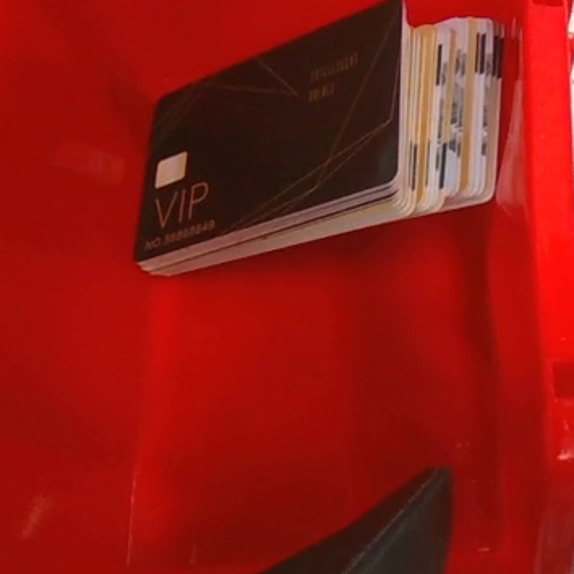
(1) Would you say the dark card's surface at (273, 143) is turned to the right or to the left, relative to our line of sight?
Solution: Left.
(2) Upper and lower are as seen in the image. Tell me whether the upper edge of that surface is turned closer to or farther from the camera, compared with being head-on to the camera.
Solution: Farther.
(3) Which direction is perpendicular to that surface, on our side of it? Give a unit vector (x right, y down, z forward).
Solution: x=-0.67, y=-0.32, z=-0.67
